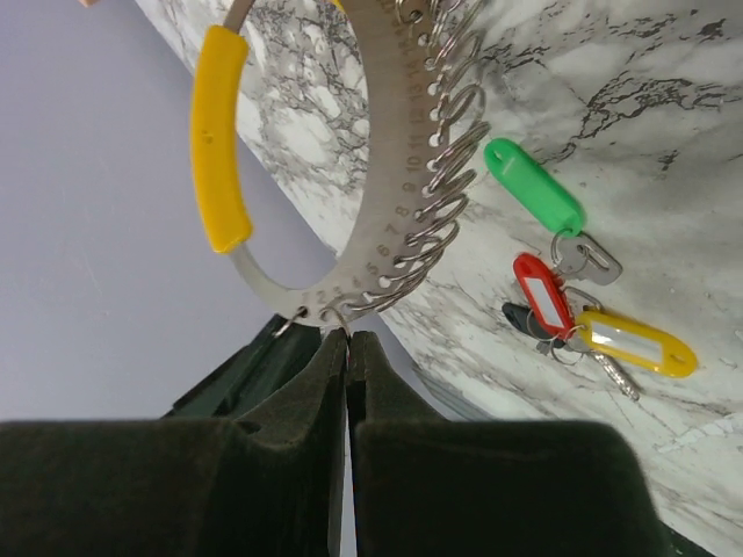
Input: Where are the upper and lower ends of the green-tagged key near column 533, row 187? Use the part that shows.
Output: column 490, row 142 and column 577, row 234
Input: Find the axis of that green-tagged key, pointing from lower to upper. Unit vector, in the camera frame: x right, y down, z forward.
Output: (-0.64, -0.75, 0.16)
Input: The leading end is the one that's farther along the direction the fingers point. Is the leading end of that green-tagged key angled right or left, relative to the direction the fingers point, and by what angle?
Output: Left by 43°
